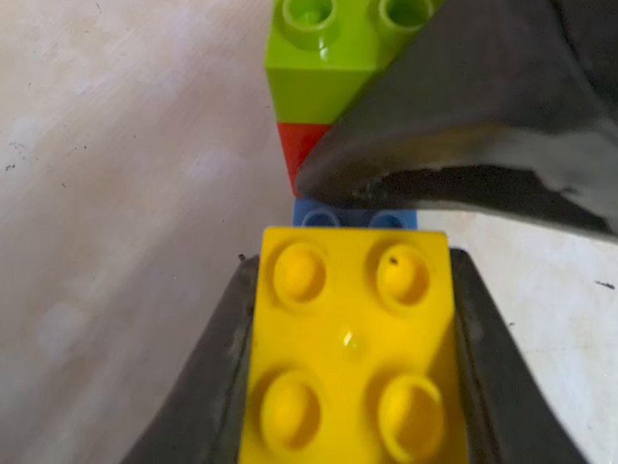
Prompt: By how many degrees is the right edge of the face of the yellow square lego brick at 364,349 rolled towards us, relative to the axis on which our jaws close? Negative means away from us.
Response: -2

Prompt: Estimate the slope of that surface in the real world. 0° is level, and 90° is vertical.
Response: 7°

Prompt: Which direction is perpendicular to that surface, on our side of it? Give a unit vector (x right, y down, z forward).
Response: [-0.03, -0.16, -0.99]

